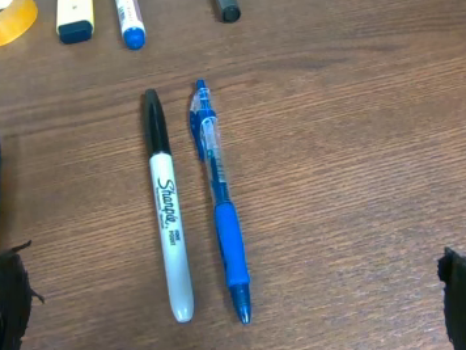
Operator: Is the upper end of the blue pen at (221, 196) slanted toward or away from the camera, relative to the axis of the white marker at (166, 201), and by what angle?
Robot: away by 2 deg
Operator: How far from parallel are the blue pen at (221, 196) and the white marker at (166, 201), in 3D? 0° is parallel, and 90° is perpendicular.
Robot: 2 deg
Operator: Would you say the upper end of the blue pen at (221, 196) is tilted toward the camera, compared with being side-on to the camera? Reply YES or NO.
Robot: NO
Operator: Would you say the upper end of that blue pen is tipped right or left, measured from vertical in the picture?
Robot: left
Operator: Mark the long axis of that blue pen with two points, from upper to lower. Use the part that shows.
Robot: (195, 81) and (249, 322)
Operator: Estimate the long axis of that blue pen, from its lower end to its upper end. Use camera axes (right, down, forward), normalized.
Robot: x=-0.21, y=-0.84, z=0.51
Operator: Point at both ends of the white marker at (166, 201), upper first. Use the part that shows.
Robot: (149, 89) and (186, 321)
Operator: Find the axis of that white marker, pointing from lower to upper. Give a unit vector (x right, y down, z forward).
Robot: x=-0.23, y=-0.85, z=0.48
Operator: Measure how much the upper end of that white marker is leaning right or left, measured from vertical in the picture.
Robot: left by 9 deg
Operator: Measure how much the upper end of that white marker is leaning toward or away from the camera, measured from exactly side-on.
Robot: away by 29 deg
